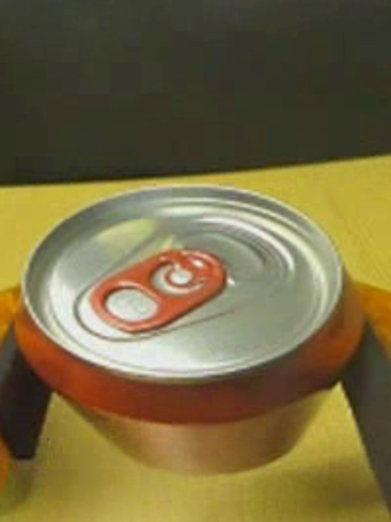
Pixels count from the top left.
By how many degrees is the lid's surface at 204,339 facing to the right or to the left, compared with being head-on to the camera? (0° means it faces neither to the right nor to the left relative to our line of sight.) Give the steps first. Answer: Normal (right, down, forward): [-0.06, -0.57, -0.82]
Result: 3° left
